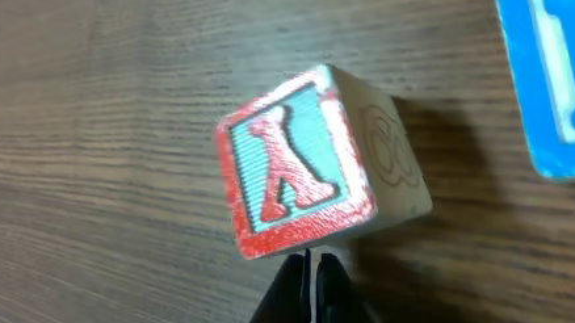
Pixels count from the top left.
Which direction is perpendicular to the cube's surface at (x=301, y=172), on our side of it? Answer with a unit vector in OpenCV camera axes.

(-0.59, -0.05, -0.81)

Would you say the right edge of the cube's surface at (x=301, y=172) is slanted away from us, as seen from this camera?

no

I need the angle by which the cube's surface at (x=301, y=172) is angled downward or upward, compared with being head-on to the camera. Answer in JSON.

{"direction": "up", "degrees": 2}

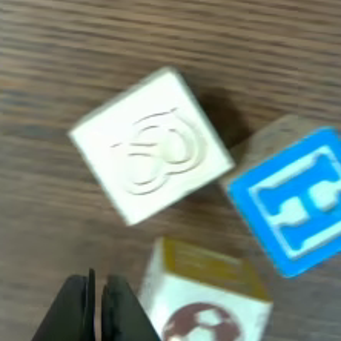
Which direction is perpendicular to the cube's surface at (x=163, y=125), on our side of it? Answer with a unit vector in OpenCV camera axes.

(0.05, 0.22, -0.97)

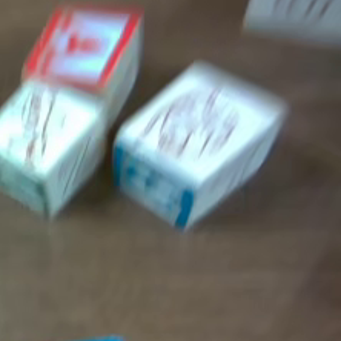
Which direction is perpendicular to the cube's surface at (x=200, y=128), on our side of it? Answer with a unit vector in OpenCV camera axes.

(0.07, -0.50, -0.86)

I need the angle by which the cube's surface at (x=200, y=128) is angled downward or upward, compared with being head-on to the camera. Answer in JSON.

{"direction": "up", "degrees": 34}

